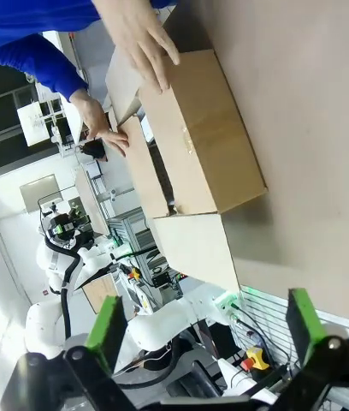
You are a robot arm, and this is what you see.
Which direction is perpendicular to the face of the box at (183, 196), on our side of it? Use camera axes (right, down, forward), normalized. x=-0.87, y=0.36, z=-0.33
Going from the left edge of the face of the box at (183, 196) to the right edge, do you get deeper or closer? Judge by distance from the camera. closer
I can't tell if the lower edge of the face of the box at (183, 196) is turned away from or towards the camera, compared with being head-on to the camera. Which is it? away
